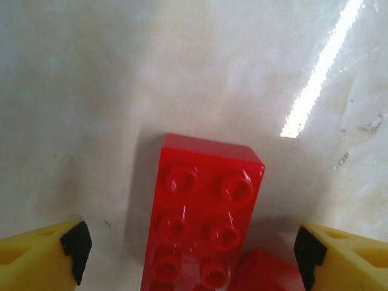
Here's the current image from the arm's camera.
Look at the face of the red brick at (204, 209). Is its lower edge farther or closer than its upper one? farther
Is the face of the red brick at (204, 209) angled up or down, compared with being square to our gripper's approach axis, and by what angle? up by 9°
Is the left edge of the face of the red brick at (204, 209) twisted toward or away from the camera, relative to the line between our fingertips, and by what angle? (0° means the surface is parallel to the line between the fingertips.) toward by 1°
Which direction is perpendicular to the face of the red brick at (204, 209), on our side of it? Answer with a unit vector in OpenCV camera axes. [0.03, 0.29, -0.96]
